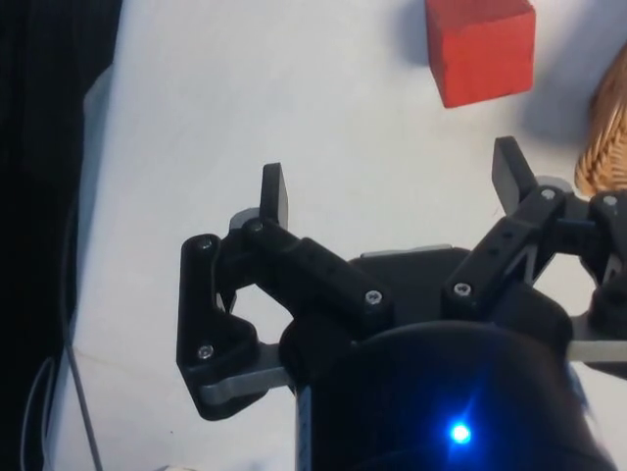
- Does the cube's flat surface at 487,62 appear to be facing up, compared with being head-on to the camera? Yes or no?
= No
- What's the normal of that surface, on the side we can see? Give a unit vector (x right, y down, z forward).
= x=0.03, y=0.68, z=-0.73
